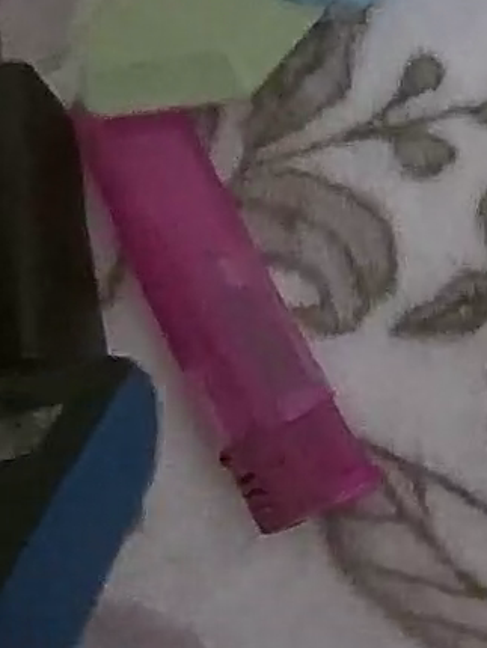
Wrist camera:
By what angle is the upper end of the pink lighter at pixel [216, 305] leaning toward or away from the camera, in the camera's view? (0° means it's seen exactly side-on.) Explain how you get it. Ends: upper [124, 88]; lower [320, 517]
Axis, lower to upper (right, down, forward): x=-0.41, y=-0.87, z=0.27
Result: 19 deg away.
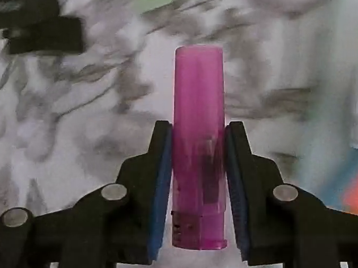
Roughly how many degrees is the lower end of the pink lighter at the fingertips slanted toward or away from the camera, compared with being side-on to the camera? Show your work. Ends: lower [197, 249]; upper [199, 45]
Axis, upper to lower (right, down, forward): x=-0.03, y=0.99, z=-0.12
Result: 5 deg toward.
